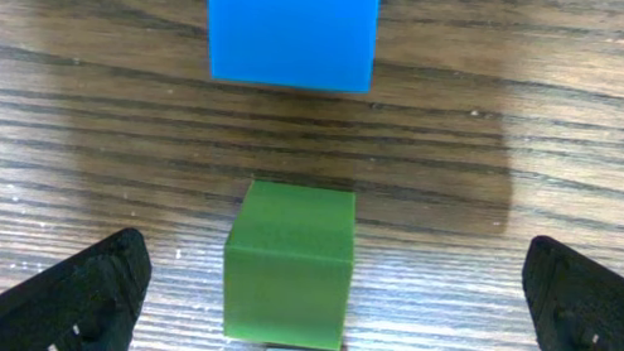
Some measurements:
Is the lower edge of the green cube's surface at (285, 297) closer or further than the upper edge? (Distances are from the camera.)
further

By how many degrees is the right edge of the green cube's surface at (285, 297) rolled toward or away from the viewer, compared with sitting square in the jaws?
2 degrees away from the viewer

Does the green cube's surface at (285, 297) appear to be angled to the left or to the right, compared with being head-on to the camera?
to the left

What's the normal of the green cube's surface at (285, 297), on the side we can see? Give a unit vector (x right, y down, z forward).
[-0.09, 0.48, -0.87]

